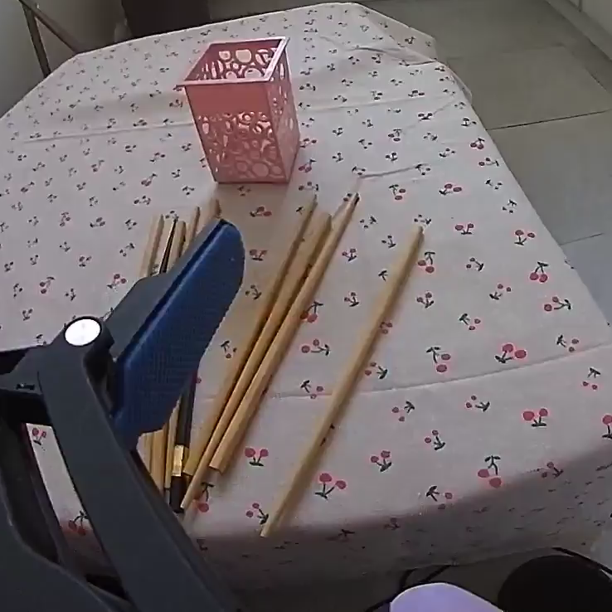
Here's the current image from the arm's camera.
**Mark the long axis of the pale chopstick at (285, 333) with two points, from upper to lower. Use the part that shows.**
(357, 194) and (217, 470)

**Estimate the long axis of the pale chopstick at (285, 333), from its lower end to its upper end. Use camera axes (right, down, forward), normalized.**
x=0.40, y=-0.79, z=0.45

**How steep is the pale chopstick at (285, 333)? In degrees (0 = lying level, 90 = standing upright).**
1 degree

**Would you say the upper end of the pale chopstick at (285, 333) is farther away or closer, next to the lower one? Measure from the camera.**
Farther away

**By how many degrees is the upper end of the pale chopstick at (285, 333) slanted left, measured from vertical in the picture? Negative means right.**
-27

